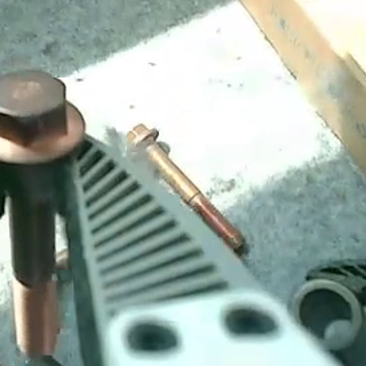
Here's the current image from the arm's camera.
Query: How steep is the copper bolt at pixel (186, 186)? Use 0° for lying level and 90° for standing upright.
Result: 2°.
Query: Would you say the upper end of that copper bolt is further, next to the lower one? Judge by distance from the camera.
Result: Yes.
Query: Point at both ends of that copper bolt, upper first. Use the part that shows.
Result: (132, 129) and (245, 249)
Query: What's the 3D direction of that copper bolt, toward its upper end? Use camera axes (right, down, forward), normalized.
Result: x=-0.65, y=-0.70, z=0.30
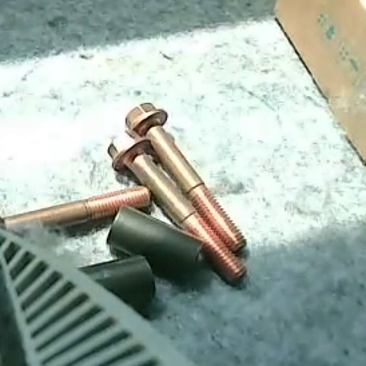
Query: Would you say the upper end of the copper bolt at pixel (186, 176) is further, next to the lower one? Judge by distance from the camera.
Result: Yes.
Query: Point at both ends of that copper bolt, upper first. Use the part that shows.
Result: (135, 106) and (240, 249)
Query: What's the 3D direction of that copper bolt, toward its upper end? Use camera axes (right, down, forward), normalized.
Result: x=-0.55, y=-0.79, z=0.29
